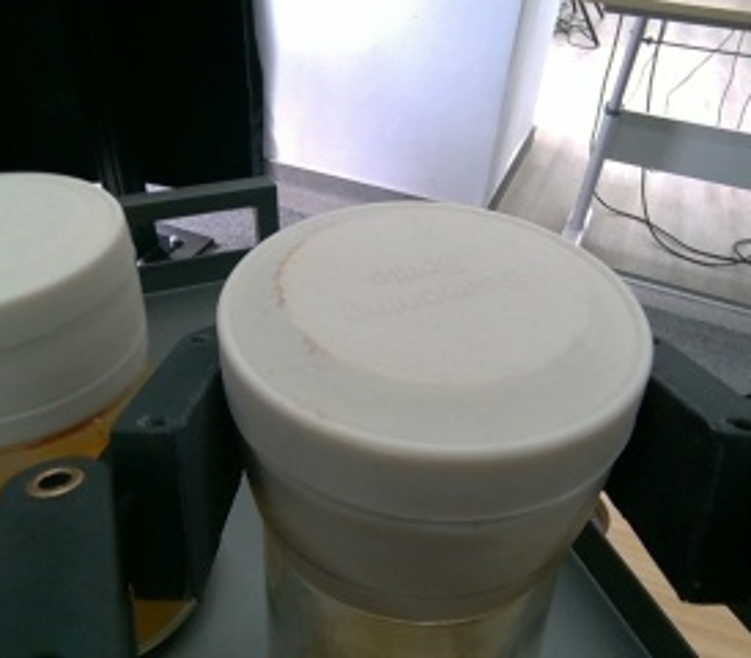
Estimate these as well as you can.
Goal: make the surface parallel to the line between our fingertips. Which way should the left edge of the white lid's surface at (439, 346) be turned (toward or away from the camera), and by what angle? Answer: Turn it 2° away from the camera.
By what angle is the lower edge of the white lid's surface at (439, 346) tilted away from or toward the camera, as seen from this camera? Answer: 47° toward the camera.
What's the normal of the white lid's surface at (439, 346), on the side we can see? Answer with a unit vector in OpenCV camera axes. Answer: [0.05, -0.74, -0.67]
